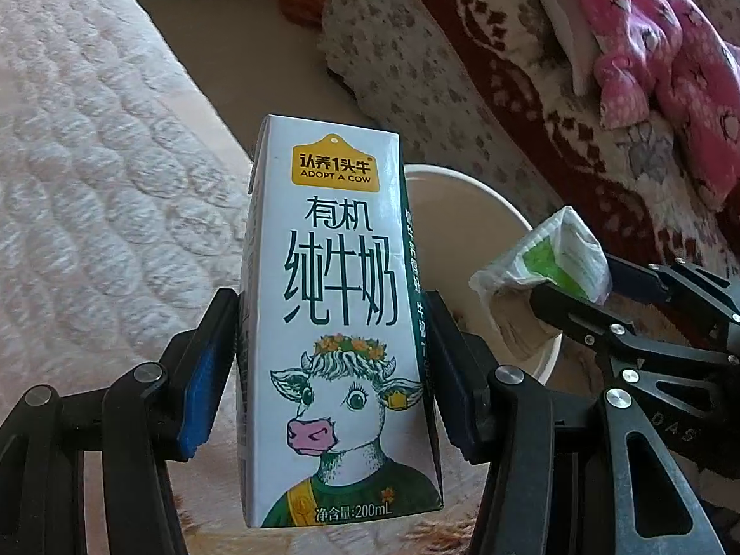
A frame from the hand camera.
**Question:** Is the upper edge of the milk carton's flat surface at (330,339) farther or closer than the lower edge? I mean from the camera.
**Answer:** farther

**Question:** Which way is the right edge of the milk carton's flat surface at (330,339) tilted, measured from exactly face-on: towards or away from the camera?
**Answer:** away from the camera

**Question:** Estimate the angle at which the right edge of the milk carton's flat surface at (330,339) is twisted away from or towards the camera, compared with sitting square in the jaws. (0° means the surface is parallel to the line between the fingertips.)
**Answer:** away from the camera by 9 degrees

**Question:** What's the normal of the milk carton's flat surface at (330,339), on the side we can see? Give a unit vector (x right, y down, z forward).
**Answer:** x=0.27, y=-0.29, z=-0.92

